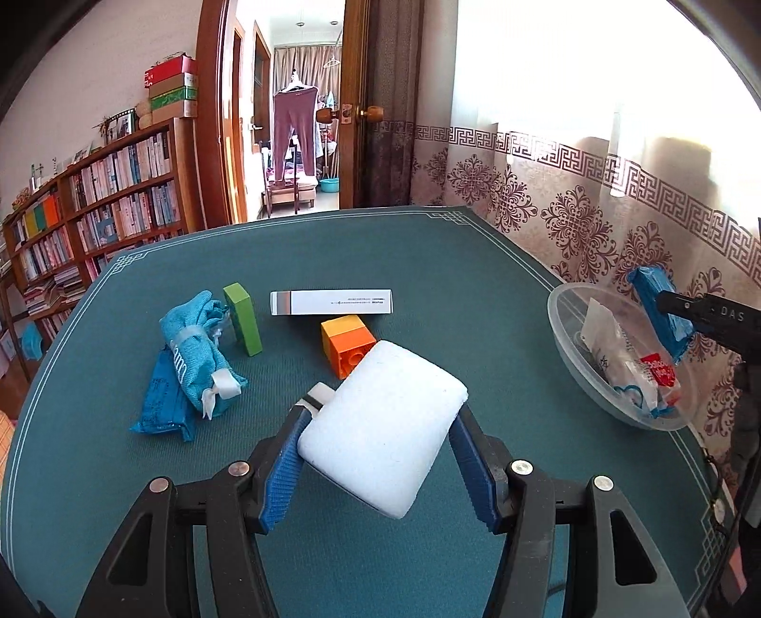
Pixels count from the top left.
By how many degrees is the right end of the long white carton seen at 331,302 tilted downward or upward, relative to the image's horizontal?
Upward by 2 degrees
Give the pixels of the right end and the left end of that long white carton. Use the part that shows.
392,300 and 269,305
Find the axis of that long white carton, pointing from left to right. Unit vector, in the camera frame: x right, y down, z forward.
(1.00, -0.02, 0.08)
